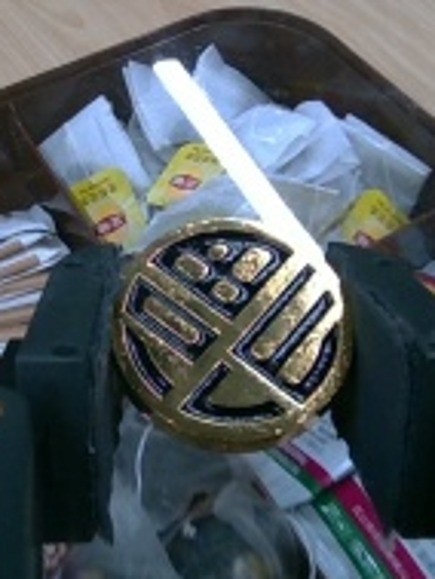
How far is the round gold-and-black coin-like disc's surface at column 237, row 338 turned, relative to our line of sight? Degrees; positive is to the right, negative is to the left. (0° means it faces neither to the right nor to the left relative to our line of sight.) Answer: -1
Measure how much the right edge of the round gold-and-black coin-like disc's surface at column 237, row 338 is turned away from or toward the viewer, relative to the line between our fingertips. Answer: 7 degrees toward the viewer
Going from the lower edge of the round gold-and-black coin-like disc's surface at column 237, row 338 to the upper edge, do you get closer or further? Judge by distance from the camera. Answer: Further
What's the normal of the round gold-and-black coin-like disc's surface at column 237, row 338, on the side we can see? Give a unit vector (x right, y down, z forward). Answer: [-0.04, -0.45, -0.89]
